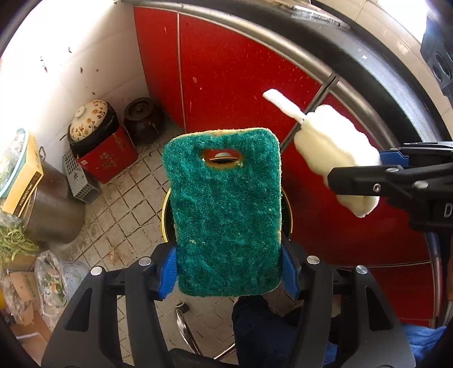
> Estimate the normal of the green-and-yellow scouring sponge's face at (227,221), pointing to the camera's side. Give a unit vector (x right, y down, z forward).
x=-0.03, y=0.03, z=-1.00
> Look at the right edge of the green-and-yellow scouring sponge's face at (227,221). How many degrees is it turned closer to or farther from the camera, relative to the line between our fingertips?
closer by 2°
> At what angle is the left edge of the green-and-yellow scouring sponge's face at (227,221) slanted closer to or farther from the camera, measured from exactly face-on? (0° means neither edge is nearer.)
farther by 2°
